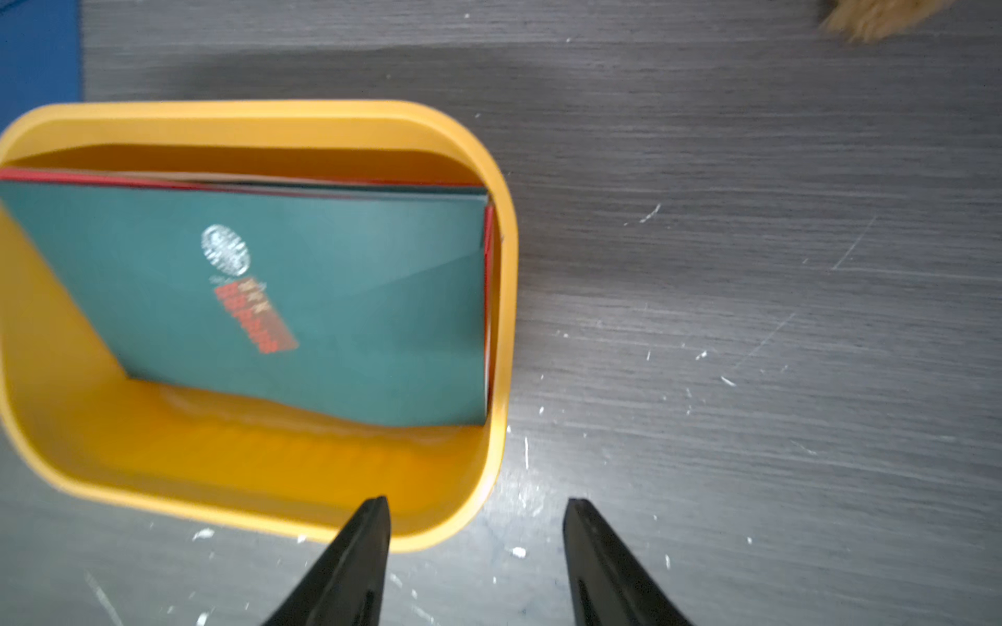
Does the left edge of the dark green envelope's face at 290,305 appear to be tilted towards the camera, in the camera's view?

No.

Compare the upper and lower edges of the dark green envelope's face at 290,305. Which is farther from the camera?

Lower.

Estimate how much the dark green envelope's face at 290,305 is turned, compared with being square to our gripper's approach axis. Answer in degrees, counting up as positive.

-5

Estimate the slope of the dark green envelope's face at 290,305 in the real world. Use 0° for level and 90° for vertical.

25 deg.

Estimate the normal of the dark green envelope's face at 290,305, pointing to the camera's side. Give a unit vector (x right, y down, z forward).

x=-0.13, y=0.51, z=-0.85

